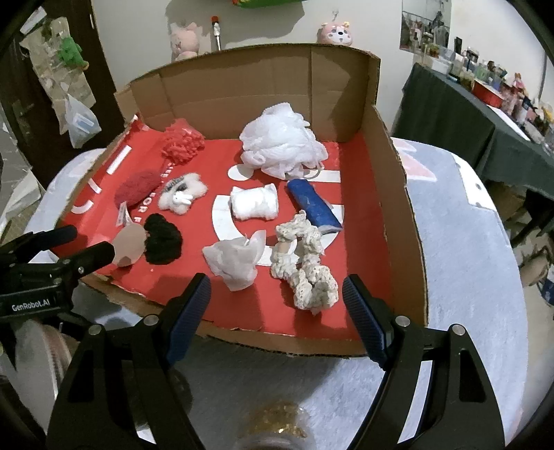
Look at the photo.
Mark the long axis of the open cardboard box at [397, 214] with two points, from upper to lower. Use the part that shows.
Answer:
[364, 106] and [408, 326]
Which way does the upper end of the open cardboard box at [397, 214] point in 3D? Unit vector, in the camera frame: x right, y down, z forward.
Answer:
[0.16, -0.83, 0.54]
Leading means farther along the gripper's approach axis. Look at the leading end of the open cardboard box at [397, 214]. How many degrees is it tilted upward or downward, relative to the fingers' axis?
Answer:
upward by 41°
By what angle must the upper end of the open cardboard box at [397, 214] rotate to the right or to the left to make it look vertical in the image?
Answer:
turn it to the right by 11°
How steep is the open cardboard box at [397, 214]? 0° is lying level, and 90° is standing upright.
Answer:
1°
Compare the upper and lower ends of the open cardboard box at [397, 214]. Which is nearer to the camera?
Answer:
the lower end
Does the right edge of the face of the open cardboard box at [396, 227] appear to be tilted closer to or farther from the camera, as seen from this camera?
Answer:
closer to the camera
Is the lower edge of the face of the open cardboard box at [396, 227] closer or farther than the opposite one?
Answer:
closer
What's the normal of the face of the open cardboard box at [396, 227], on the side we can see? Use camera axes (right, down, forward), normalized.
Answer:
[-0.99, -0.09, 0.14]
